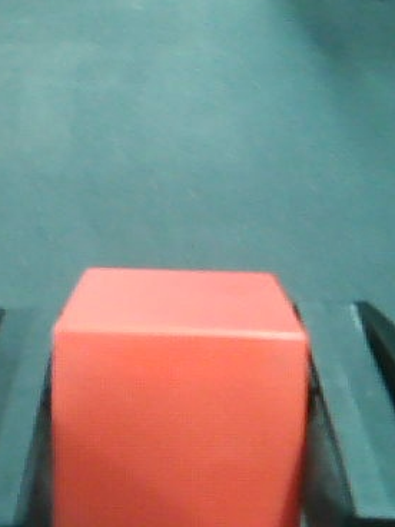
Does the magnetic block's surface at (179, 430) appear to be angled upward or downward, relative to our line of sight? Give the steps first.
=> Normal (right, down, forward): [0.01, 0.31, -0.95]
Result: Down
